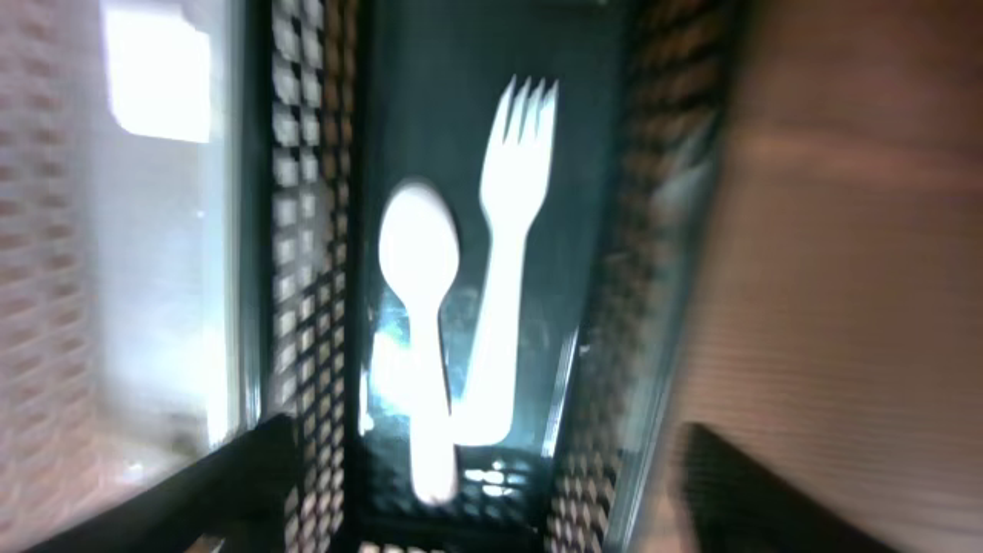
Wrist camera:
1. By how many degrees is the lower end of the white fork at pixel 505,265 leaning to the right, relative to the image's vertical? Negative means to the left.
-7
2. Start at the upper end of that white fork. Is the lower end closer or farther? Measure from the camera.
farther
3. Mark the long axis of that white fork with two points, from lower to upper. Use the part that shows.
484,447 and 527,80
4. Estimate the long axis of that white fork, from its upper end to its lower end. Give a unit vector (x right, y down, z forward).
x=-0.10, y=0.96, z=0.27
